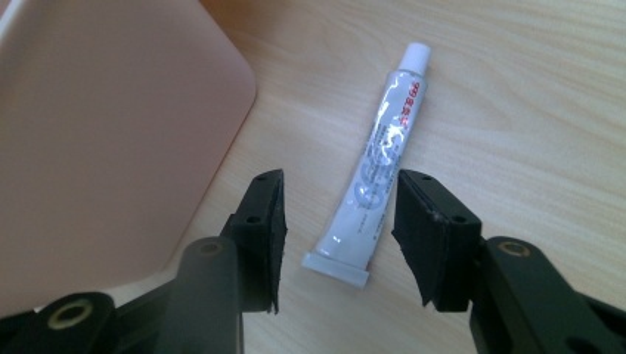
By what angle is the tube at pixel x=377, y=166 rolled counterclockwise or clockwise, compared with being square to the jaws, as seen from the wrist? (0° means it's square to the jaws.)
19 degrees clockwise
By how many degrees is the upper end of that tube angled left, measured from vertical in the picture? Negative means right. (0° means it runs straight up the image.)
-19
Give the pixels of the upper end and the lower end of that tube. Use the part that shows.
x=419, y=43 and x=337, y=280
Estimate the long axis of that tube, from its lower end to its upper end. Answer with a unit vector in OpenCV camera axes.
[0.32, -0.95, -0.06]
